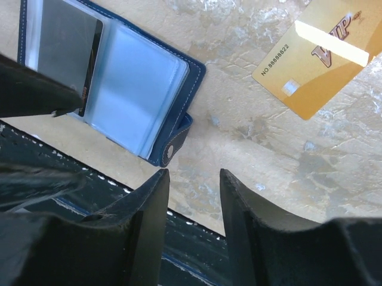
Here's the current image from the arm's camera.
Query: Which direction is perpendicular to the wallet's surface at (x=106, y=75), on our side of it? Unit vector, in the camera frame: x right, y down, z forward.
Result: (-0.29, 0.39, -0.88)
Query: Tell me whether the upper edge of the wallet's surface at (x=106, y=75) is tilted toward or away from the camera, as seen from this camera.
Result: Toward the camera
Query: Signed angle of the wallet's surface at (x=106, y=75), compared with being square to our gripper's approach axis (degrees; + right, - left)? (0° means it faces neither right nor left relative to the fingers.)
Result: -17
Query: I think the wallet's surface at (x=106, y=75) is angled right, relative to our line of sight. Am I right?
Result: Nope
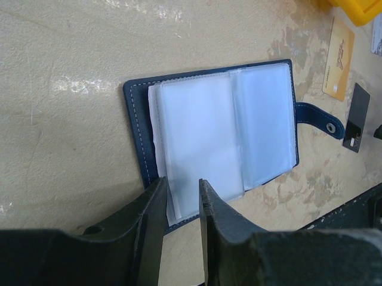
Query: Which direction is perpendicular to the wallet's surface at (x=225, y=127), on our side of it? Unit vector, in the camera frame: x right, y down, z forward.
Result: (0.54, 0.10, -0.83)
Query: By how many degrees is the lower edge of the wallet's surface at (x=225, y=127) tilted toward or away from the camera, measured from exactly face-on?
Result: 4 deg away from the camera
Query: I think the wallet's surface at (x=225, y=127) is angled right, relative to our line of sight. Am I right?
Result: Yep
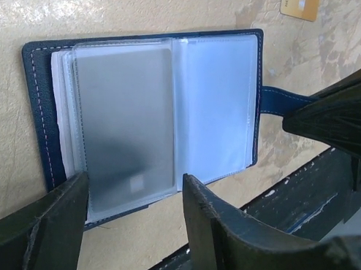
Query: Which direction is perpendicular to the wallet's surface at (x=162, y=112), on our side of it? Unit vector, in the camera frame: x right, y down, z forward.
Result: (0.62, 0.25, -0.75)
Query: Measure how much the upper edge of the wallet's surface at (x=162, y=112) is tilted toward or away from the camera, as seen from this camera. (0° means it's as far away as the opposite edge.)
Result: 13 deg toward the camera
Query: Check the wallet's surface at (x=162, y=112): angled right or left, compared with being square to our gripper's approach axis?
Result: Right
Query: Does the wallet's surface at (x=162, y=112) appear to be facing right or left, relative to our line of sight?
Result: Right
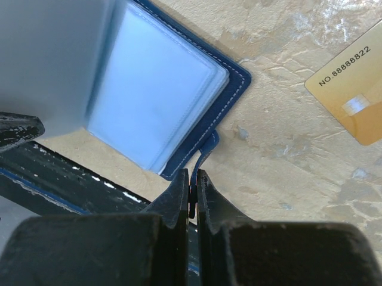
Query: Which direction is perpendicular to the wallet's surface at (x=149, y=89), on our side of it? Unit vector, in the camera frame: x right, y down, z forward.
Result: (-0.26, 0.56, -0.79)
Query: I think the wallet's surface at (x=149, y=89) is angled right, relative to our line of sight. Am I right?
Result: Nope
